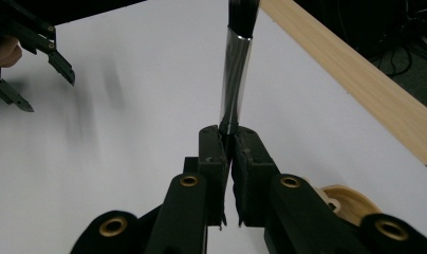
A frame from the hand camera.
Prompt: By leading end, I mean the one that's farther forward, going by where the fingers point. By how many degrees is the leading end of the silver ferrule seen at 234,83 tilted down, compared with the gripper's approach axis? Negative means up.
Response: 70

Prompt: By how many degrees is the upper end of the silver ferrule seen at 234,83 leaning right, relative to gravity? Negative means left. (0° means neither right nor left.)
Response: 5

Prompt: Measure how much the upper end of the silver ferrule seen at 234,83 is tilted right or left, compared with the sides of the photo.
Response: right by 7°

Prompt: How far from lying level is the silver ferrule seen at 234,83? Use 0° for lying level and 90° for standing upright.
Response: 68°

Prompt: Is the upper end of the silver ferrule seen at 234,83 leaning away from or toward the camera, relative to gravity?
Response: away from the camera

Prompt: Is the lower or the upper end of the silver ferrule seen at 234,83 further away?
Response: the lower end

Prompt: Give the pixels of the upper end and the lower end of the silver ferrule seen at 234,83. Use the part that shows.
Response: 241,28 and 228,134

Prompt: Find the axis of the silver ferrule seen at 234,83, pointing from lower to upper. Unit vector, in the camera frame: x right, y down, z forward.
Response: (0.06, -0.79, -0.62)

